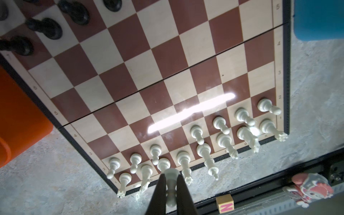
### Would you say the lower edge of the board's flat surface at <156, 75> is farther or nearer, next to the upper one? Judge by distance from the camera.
Farther.

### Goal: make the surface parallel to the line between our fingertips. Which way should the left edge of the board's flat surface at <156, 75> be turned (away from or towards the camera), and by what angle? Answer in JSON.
{"turn": "away", "degrees": 3}

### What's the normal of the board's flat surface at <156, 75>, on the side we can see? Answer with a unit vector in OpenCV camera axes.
x=0.09, y=0.38, z=-0.92

